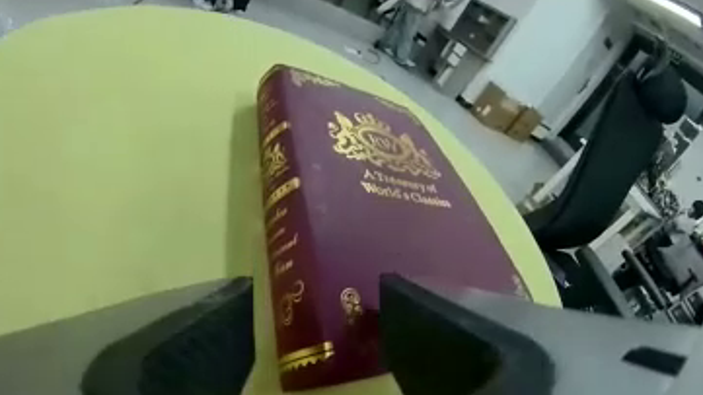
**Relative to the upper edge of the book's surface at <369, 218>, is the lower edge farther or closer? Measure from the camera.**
closer

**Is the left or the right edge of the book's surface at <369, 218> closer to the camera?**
left

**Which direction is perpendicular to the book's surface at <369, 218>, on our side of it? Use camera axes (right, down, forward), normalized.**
(0.50, -0.59, -0.63)

